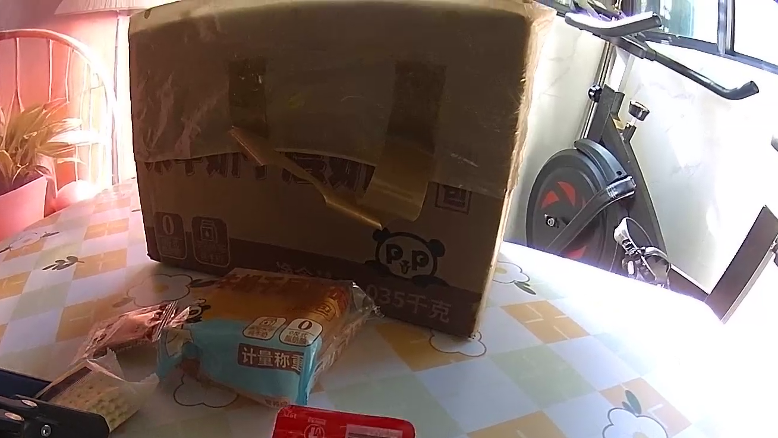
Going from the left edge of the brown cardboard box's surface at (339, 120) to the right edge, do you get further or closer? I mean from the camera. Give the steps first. Normal (right, down, forward): [-0.30, 0.28, -0.91]
Result: closer
